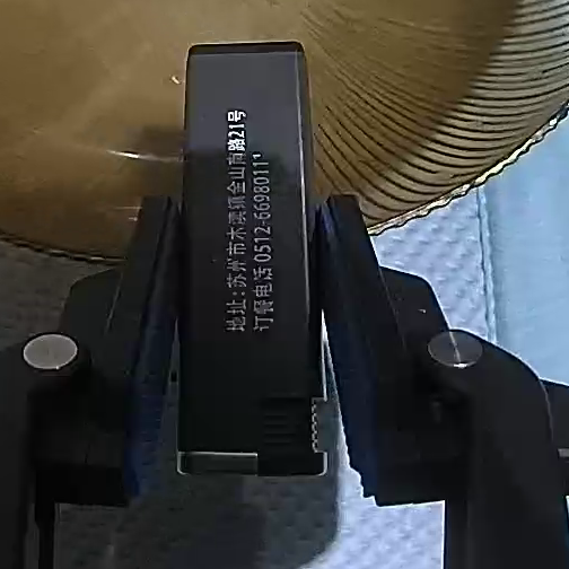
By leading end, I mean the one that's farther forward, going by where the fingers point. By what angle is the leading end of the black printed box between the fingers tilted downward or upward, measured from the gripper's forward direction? 40 deg up
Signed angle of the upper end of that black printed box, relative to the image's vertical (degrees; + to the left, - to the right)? -1
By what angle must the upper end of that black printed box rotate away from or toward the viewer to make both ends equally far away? Turn it 19 deg toward the viewer
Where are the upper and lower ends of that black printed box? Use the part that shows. (251,42) and (244,477)
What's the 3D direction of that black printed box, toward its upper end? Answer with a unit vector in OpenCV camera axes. x=-0.01, y=-0.96, z=0.26
